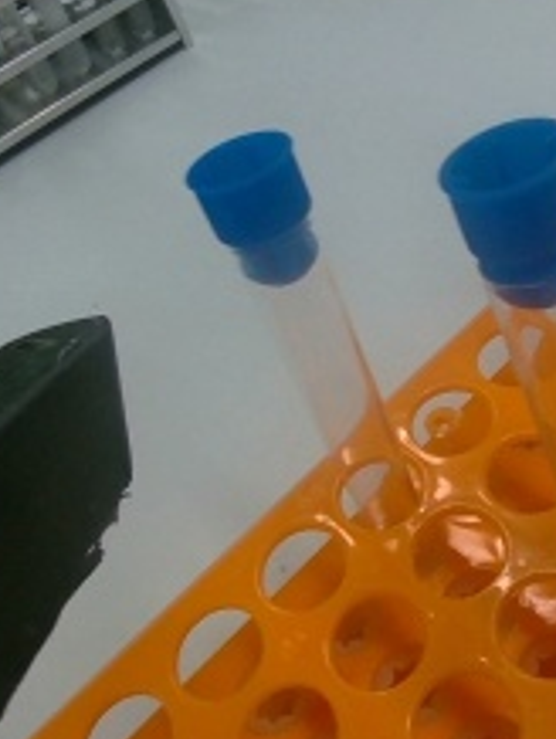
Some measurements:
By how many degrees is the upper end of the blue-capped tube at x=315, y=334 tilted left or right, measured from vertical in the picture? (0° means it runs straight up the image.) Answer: 24 deg left
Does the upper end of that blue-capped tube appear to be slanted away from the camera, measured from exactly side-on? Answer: No
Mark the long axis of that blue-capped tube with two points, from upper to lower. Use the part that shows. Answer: x=229, y=140 and x=398, y=521
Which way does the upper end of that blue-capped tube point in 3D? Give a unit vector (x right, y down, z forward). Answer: x=-0.34, y=-0.67, z=-0.66
